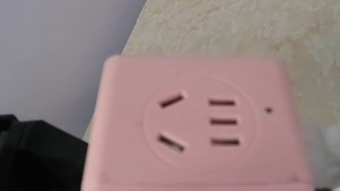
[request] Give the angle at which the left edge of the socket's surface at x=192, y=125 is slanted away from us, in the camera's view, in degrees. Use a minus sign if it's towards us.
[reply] -4
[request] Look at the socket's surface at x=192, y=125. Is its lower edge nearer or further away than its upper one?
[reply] Nearer
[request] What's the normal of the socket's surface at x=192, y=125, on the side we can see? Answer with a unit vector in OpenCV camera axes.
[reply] x=0.01, y=-0.63, z=-0.77
